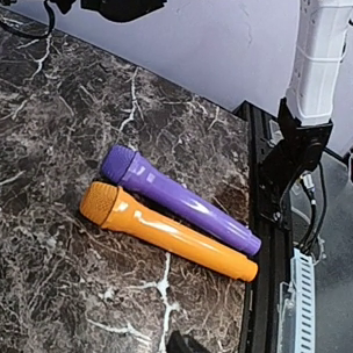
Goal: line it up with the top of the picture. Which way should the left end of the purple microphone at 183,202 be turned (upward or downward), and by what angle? Turn it 31° down.
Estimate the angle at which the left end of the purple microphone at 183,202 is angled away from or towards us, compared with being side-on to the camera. 18° towards.
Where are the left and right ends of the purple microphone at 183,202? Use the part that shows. 105,157 and 259,248
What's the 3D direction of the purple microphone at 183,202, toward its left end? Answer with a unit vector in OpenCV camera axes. x=-0.84, y=-0.49, z=-0.25
